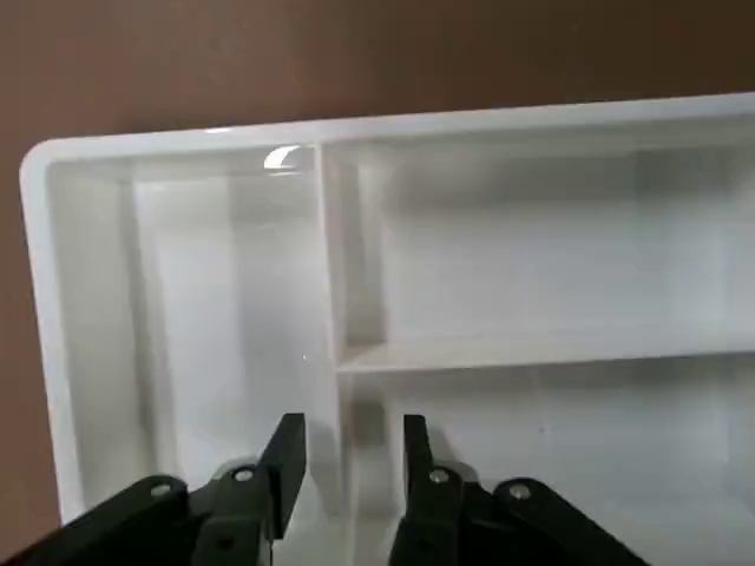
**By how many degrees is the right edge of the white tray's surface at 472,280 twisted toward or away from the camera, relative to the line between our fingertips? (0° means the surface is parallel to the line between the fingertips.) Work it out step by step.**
Normal (right, down, forward): (-0.03, 0.06, -1.00)
Line between the fingertips: (1.00, 0.00, -0.02)
Result: 1° toward

